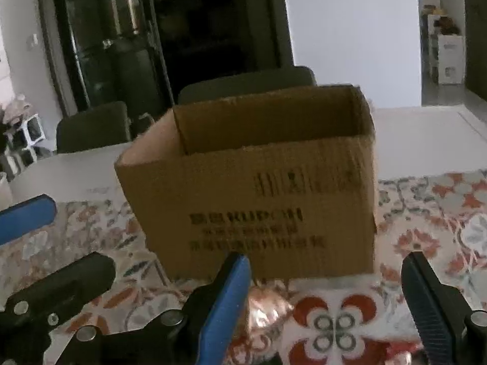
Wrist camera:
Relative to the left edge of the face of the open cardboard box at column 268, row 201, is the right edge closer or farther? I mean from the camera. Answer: Closer
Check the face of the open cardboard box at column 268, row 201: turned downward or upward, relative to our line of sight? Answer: Down
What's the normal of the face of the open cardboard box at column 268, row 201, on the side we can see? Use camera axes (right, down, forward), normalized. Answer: [-0.22, 0.56, -0.80]
